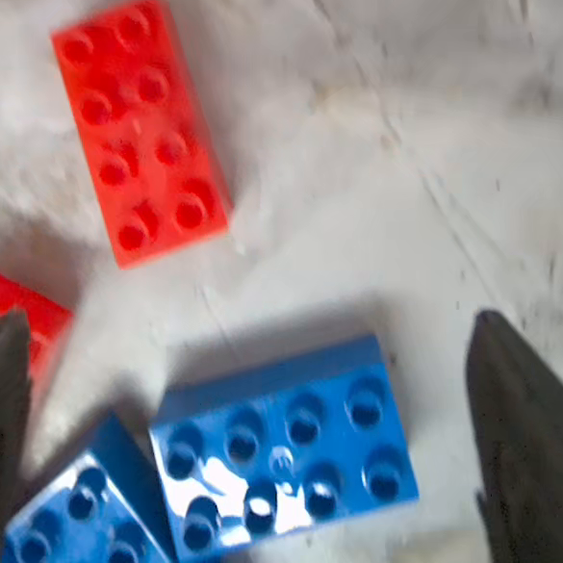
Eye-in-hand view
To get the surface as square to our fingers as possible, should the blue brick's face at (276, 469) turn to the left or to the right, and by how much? turn it right by 6°
